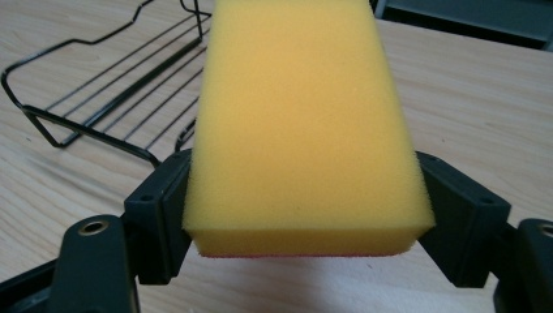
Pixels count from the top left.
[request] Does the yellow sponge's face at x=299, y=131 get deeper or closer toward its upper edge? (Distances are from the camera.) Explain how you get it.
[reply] Normal (right, down, forward): (0.03, -0.46, -0.89)
Result: deeper
